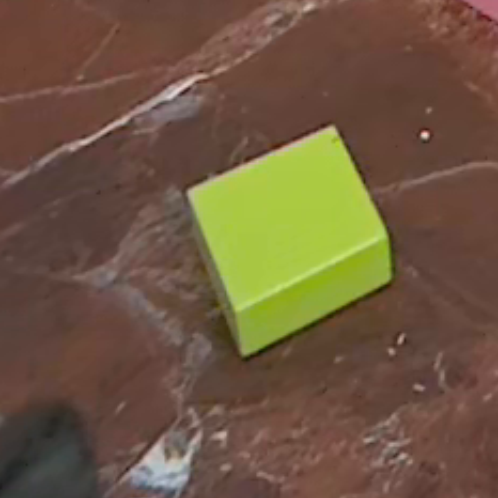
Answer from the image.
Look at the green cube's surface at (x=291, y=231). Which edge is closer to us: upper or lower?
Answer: The lower edge.
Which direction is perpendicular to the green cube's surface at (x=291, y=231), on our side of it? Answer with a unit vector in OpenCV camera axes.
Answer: [-0.13, -0.56, -0.82]
